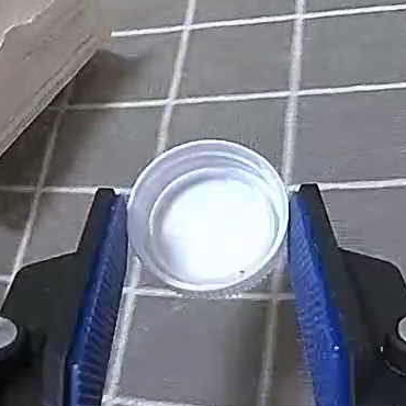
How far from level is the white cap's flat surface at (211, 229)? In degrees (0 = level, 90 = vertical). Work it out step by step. Normal (right, down, forward): (-0.18, -0.18, -0.97)
Up: (-0.30, -0.44, -0.85)
Result: 17°.
